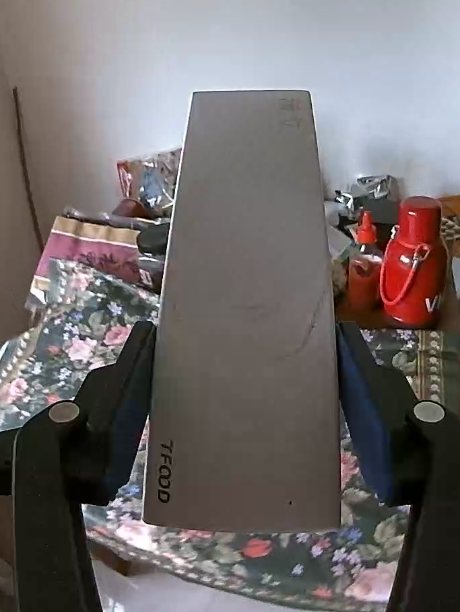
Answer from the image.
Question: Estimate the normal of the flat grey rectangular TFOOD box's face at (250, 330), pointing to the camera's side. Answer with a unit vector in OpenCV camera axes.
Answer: [-0.08, -0.38, -0.92]

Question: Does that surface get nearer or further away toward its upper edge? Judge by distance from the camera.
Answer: further away

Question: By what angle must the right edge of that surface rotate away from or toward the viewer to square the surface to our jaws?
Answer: turn it 3° away from the viewer

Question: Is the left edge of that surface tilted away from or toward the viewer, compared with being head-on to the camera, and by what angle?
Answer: 2° away

